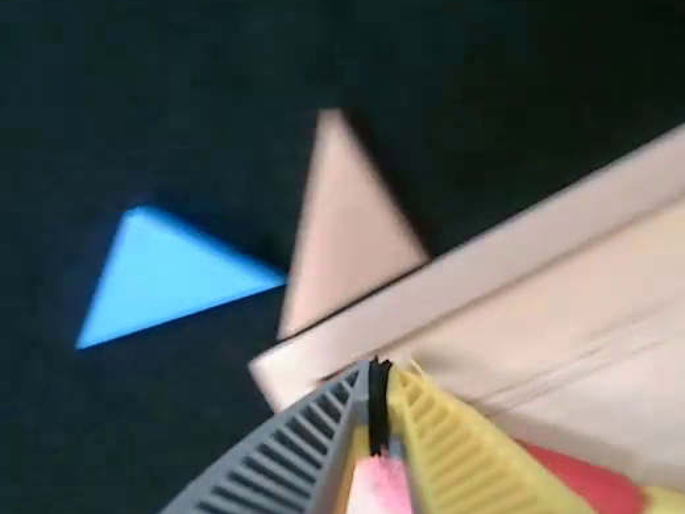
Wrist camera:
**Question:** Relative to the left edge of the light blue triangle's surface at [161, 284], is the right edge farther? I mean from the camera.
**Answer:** No.

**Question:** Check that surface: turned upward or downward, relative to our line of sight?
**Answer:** Down.

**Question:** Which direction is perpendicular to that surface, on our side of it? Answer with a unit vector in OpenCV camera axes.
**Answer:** x=-0.23, y=0.14, z=-0.96

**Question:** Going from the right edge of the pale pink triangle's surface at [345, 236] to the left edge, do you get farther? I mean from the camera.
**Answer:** Yes.

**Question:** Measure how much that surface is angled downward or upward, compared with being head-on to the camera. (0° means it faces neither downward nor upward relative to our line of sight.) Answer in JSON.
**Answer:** {"direction": "down", "degrees": 7}

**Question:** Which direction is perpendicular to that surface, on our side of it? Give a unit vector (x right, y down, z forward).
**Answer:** x=-0.23, y=0.14, z=-0.96

